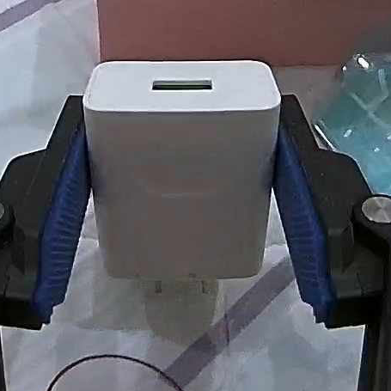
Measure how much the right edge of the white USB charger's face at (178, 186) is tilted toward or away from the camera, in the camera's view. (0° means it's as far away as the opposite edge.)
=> Away from the camera by 1°.
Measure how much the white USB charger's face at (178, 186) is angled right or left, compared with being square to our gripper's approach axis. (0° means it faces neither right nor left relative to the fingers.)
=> 0°.
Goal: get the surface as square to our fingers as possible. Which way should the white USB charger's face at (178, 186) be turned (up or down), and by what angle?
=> Turn it up by 1°.
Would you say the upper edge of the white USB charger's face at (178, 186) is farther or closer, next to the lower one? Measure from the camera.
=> Closer.
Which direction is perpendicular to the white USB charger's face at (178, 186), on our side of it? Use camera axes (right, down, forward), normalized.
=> [0.04, 0.65, -0.76]
